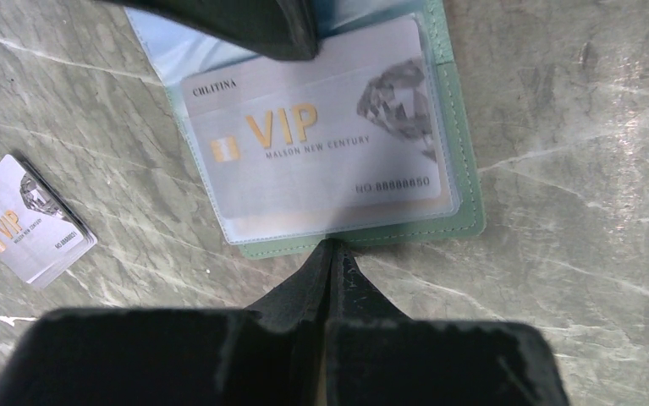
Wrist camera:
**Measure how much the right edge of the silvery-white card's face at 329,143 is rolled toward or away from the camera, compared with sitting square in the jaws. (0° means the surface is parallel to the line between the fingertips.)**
Toward by 12 degrees.

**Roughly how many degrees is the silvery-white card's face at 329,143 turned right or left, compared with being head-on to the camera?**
Left by 16 degrees.

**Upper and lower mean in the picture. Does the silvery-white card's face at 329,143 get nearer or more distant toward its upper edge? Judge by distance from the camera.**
Nearer.

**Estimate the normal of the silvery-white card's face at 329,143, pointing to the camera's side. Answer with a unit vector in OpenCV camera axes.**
[-0.28, 0.42, -0.86]

